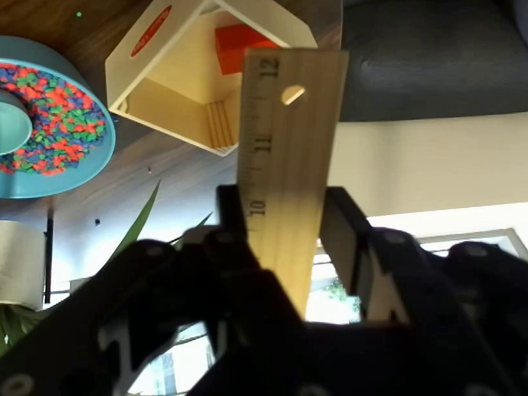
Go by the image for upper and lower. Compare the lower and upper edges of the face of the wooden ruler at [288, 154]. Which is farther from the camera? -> lower
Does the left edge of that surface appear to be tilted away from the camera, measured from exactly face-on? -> no
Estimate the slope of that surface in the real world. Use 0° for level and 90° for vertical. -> 34°
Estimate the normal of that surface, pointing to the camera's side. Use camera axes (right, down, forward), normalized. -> x=0.13, y=0.43, z=-0.89
